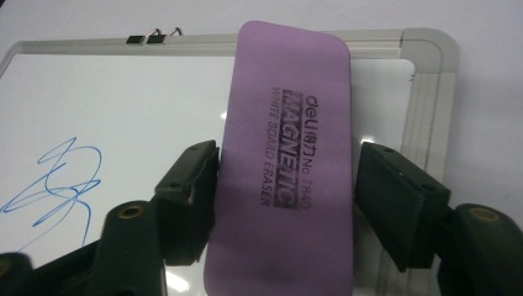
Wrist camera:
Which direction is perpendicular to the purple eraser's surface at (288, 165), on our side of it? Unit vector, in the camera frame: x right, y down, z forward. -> [0.01, -0.28, -0.96]
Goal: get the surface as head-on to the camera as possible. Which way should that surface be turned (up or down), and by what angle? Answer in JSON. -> {"turn": "down", "degrees": 13}
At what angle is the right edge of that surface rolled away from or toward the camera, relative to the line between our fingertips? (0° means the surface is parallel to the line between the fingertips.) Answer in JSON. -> {"direction": "none", "degrees": 0}
